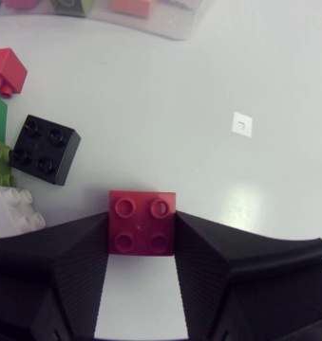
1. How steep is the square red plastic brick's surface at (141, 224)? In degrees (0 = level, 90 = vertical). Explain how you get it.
Normal (right, down, forward): (0.10, -0.05, -0.99)
Up: (0.16, -0.11, -0.98)
Result: 5°.
